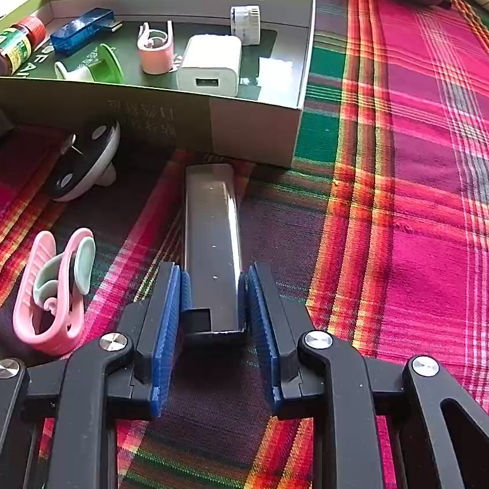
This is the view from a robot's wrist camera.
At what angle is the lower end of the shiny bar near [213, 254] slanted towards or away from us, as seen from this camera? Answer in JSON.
{"direction": "towards", "degrees": 32}
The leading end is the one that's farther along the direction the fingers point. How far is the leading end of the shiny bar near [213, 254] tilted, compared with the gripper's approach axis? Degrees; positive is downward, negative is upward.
-34
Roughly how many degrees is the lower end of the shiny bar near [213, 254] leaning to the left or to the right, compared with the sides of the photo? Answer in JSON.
{"direction": "right", "degrees": 2}
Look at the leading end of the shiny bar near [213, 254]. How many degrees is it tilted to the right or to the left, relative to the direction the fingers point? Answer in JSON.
{"direction": "left", "degrees": 1}
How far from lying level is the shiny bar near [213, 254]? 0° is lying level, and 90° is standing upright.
2°.
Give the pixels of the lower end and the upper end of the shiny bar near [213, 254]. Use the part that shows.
[216, 344] and [210, 163]
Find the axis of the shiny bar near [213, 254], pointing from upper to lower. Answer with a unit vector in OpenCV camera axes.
[0.08, 0.86, -0.51]
